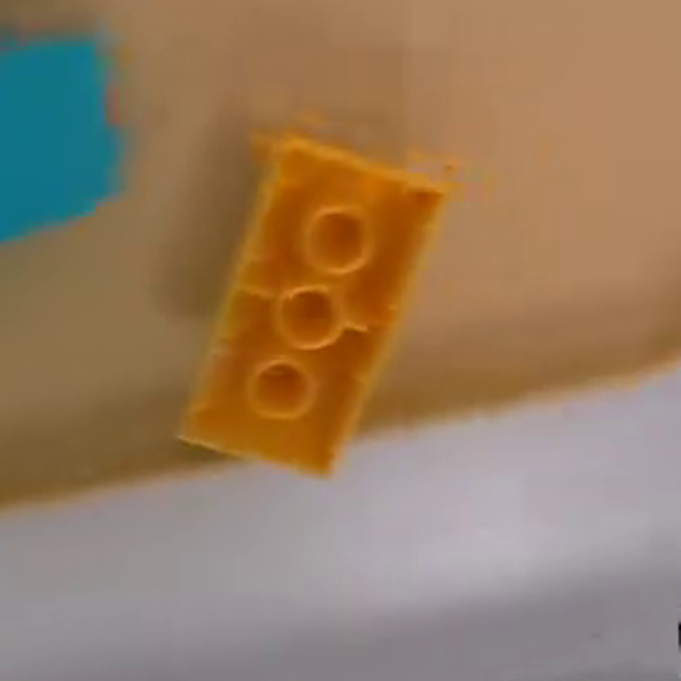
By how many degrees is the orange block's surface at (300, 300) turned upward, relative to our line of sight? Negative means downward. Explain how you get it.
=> Normal (right, down, forward): (0.00, 0.44, -0.90)
Result: -24
